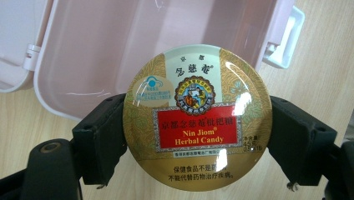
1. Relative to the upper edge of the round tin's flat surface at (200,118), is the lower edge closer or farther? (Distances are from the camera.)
farther
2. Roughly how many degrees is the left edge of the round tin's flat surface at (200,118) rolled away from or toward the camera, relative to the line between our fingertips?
2 deg away from the camera
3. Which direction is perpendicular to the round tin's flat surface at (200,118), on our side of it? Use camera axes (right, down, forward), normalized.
[-0.03, 0.08, -1.00]
